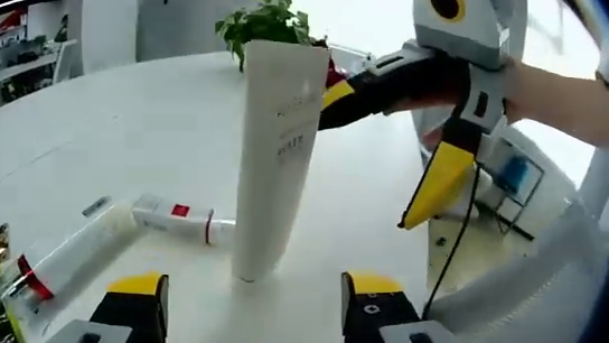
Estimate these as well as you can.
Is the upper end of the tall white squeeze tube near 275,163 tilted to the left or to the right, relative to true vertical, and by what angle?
2° left.
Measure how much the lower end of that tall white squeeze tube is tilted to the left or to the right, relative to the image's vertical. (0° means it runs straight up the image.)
10° left.
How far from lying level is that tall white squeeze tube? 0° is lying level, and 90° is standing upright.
87°.
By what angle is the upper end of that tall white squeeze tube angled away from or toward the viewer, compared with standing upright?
2° away.
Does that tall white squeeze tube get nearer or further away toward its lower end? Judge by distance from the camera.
Further away.
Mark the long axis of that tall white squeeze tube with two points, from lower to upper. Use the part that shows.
253,282 and 294,43
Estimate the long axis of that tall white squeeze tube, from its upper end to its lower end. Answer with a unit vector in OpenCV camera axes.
x=-0.21, y=0.84, z=0.50
